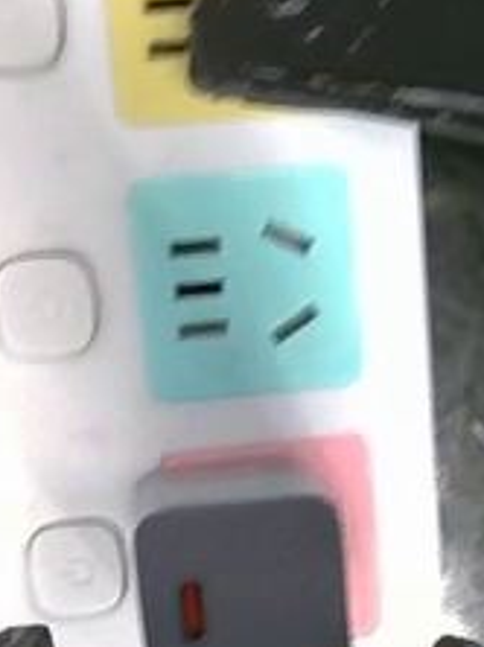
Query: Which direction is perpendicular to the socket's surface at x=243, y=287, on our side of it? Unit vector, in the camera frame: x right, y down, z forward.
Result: [0.09, 0.05, -0.99]
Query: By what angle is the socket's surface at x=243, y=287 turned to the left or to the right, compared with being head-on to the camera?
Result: 5° right
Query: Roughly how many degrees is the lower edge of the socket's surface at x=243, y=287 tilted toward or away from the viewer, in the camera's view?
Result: 1° away
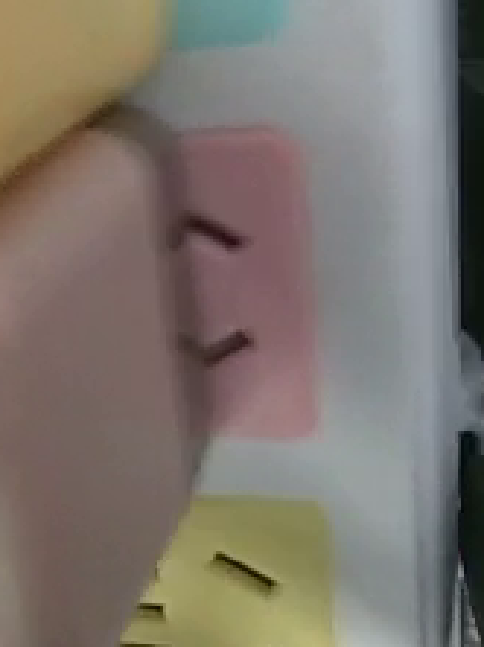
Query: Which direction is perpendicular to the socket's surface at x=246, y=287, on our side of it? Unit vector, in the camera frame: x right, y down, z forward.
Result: [-0.09, 0.42, -0.90]
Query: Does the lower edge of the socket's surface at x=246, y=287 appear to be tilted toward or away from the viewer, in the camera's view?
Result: Away
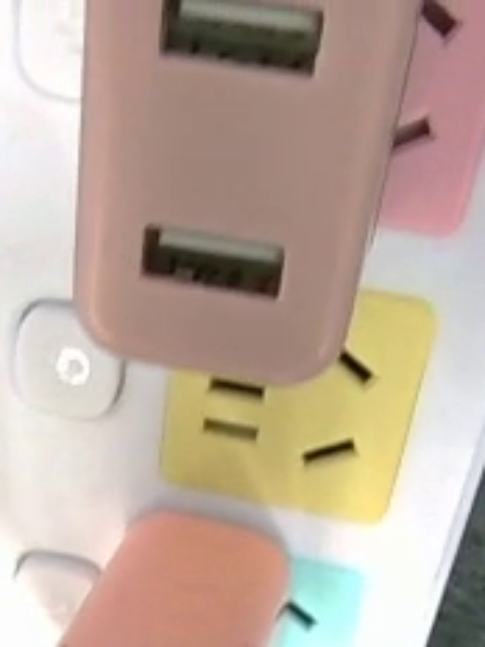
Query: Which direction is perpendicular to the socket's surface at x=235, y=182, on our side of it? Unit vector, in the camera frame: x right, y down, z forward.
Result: [-0.13, 0.36, -0.92]
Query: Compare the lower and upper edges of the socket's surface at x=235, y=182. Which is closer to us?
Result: Upper
